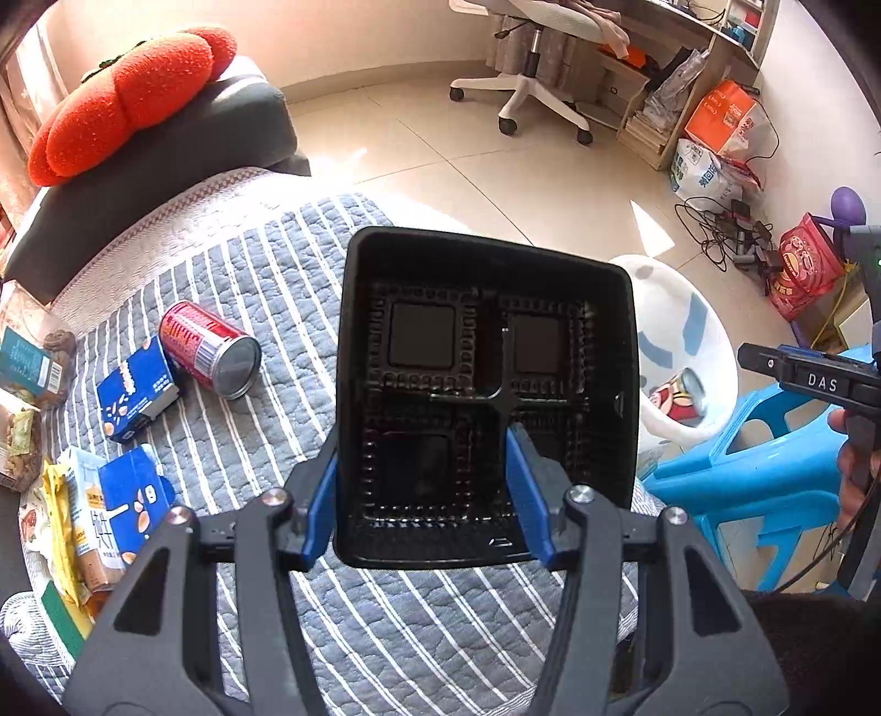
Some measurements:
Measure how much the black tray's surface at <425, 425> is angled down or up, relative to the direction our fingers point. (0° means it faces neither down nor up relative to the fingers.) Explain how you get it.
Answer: Normal (right, down, forward): x=0.16, y=-0.09, z=-0.98
Fingers: x=-0.05, y=-0.30, z=0.95
Result: up by 23 degrees
